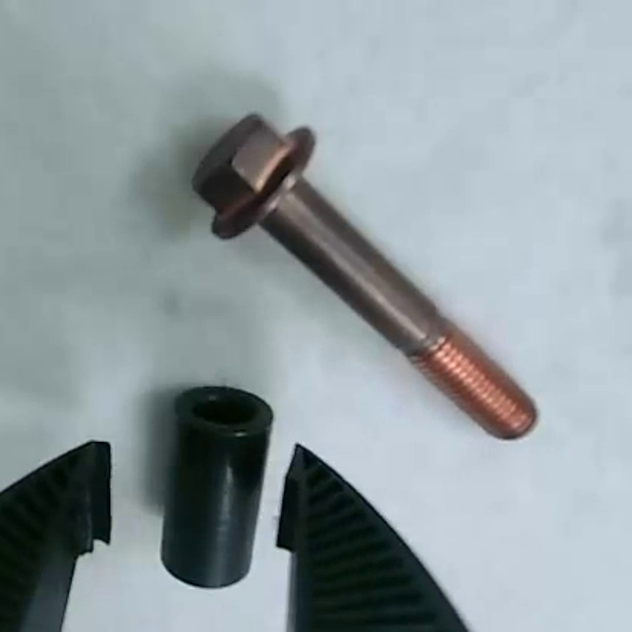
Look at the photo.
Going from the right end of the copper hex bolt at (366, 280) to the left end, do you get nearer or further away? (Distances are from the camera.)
Nearer
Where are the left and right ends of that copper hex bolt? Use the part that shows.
(218, 138) and (527, 433)
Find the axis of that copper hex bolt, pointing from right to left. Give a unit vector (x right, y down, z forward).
(-0.66, -0.61, -0.44)
